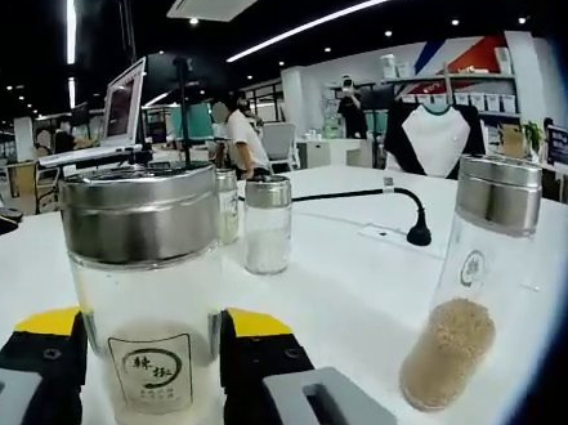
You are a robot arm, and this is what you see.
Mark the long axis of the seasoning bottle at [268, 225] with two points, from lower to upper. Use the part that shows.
[266, 274] and [268, 176]
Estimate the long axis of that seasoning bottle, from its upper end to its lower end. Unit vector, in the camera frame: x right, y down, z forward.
[-0.01, 0.97, 0.26]
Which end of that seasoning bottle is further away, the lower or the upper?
The lower end
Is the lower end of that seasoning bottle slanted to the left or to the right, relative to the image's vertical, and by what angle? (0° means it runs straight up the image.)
To the left by 1°
